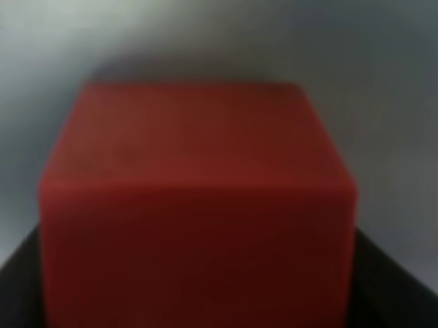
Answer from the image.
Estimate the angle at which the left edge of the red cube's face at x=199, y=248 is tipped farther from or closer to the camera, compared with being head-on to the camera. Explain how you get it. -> Normal (right, down, forward): (0.06, 0.44, -0.89)
Result: closer to the camera by 2°
